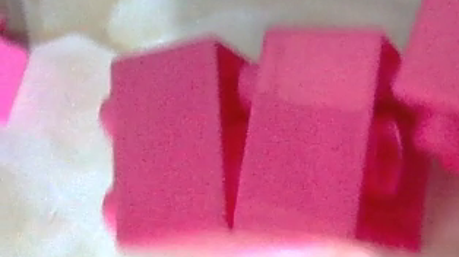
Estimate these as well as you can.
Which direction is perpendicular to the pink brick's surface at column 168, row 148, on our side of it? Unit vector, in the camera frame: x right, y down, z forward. (-0.56, -0.27, -0.78)
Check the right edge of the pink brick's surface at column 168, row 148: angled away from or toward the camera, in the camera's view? toward
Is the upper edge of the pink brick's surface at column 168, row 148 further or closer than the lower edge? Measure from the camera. further
